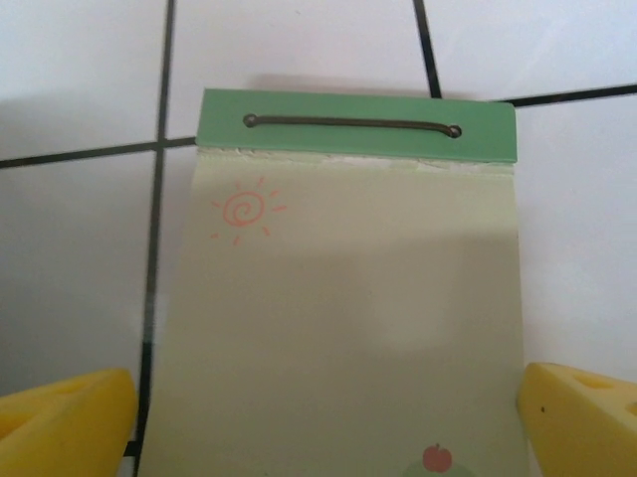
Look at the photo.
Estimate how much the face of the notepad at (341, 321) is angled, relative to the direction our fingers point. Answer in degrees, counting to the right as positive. -2
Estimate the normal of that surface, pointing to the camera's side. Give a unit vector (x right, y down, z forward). x=-0.04, y=-0.32, z=-0.95
